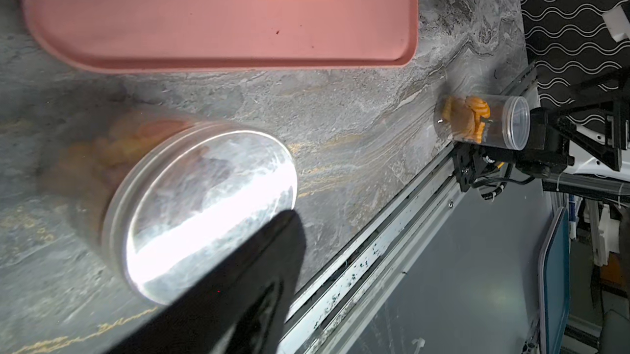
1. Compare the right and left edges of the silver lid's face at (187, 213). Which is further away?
right
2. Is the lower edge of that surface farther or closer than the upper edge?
farther
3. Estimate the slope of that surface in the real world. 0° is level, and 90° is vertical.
2 degrees
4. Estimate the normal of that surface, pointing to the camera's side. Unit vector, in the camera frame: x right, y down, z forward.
(0.55, 0.22, -0.80)
